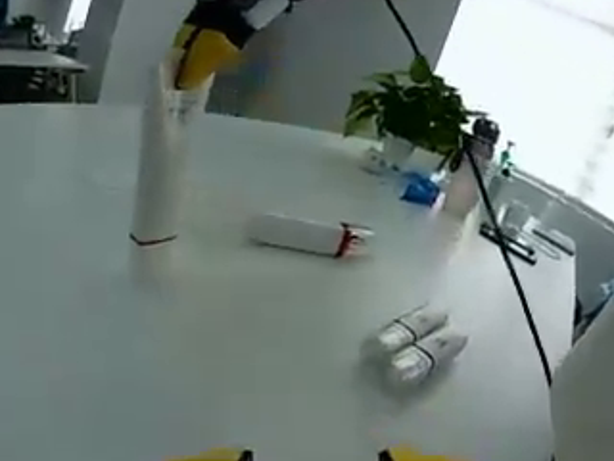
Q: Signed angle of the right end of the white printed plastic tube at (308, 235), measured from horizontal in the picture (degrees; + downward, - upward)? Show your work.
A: Ends: right (370, 244); left (246, 227)
Result: 8
